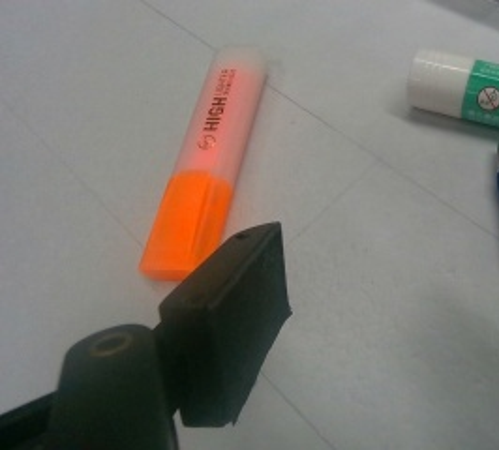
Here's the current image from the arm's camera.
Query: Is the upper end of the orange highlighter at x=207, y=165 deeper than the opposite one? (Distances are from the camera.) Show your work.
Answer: Ends: upper x=246, y=47; lower x=169, y=283
Axis, lower to upper (right, down, forward): (0.21, -0.88, 0.43)
Result: Yes
